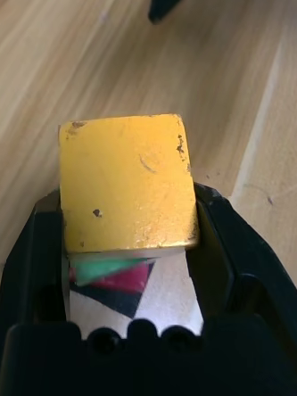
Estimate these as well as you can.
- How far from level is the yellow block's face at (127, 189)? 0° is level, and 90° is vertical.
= 7°
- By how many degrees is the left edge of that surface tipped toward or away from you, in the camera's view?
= 5° toward
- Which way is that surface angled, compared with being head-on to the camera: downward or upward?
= Up
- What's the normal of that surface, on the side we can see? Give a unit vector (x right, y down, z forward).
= x=0.13, y=-0.20, z=-0.97
